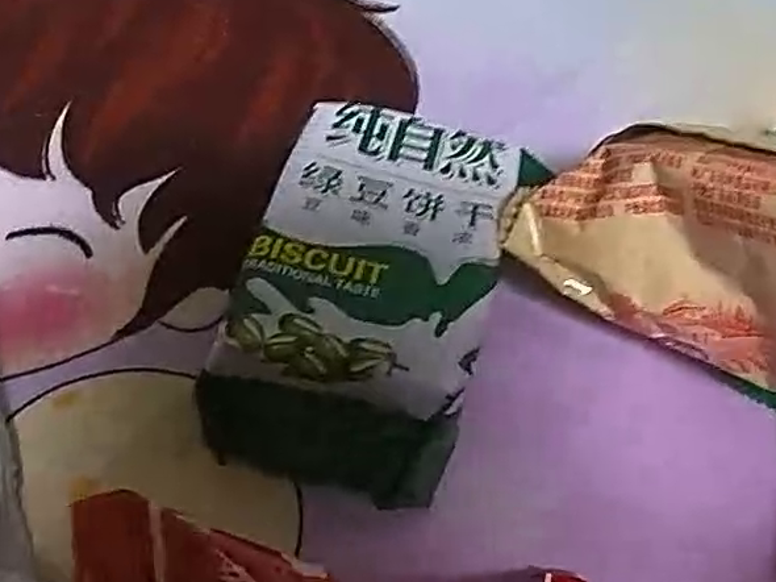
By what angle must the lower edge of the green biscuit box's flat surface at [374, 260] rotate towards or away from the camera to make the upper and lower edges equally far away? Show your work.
Normal (right, down, forward): (0.11, -0.60, -0.79)
Result: Turn it away from the camera by 39 deg.
